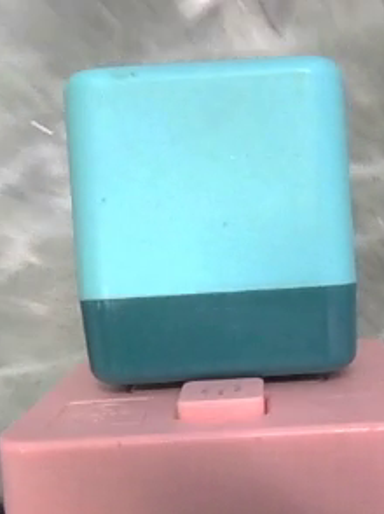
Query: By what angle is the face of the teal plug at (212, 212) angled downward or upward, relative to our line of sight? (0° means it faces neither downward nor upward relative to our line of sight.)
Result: 6° upward
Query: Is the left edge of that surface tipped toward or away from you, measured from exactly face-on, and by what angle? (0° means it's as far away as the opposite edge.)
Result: 4° away from me
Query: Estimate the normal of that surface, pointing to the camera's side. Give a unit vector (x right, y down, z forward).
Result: (-0.09, -0.04, -1.00)
